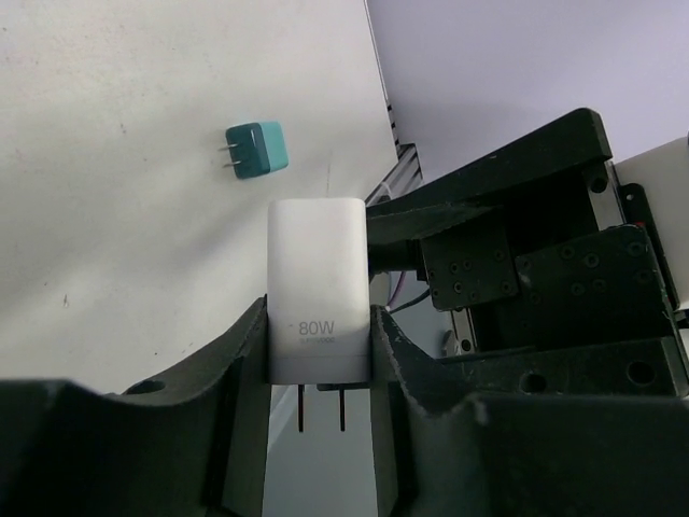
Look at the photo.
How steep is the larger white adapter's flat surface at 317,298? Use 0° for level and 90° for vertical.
63 deg
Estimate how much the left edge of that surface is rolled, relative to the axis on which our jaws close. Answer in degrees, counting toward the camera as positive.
0
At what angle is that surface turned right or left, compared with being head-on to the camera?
4 deg left
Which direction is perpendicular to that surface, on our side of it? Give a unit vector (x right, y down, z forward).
x=0.00, y=-0.21, z=-0.98
